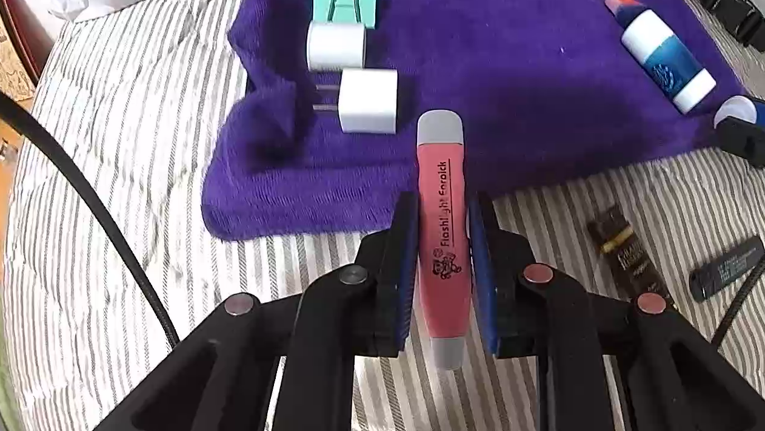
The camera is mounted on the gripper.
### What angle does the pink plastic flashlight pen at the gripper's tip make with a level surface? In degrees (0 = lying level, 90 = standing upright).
8 degrees.

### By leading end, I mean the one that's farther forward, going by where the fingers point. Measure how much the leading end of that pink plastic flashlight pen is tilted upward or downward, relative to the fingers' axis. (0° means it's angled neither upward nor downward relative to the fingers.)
Upward by 51 degrees.

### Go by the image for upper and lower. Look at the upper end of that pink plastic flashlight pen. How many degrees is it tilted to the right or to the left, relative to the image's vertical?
To the left by 2 degrees.

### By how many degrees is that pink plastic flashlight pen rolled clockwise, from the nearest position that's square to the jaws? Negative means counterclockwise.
-2

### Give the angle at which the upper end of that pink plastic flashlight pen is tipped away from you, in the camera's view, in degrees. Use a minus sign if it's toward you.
4

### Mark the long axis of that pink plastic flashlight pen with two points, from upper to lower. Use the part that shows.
(x=439, y=110) and (x=447, y=369)

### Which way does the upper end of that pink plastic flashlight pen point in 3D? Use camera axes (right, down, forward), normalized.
x=0.02, y=-0.99, z=0.13

